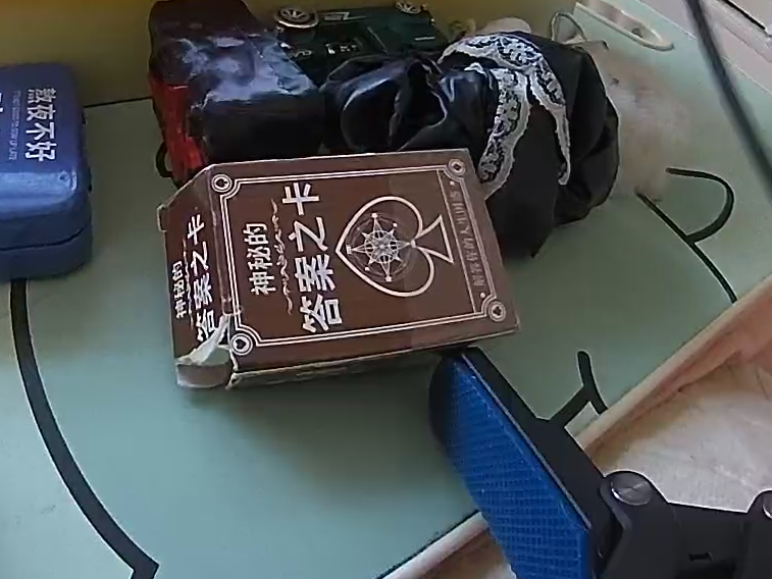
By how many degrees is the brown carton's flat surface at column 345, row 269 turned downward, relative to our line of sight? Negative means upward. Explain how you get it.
Normal (right, down, forward): [0.29, -0.33, -0.90]
Result: -22

